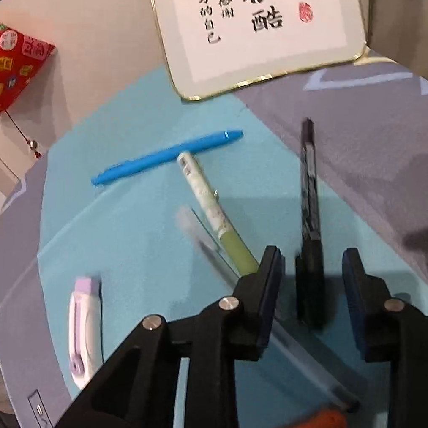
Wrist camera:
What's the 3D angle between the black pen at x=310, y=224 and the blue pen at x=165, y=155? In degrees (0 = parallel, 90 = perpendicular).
75 degrees
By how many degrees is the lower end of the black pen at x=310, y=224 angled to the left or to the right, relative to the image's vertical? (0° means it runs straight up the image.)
right by 1 degree
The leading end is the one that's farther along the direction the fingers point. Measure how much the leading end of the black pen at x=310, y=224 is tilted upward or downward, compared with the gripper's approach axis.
up by 41 degrees
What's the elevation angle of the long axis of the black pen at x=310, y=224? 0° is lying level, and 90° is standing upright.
1 degree
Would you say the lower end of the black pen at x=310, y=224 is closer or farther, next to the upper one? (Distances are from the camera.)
closer
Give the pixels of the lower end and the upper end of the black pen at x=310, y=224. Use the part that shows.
x=312, y=329 and x=308, y=118
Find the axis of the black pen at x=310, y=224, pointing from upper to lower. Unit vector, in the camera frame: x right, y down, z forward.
x=-0.17, y=0.87, z=-0.45
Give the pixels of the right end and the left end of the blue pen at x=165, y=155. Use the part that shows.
x=243, y=132 and x=91, y=183
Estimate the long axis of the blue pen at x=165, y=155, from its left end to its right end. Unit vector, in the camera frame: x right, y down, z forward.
x=0.93, y=-0.24, z=-0.26
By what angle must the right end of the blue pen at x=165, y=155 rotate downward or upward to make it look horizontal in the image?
turn it down by 18 degrees
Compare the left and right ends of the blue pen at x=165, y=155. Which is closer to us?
right
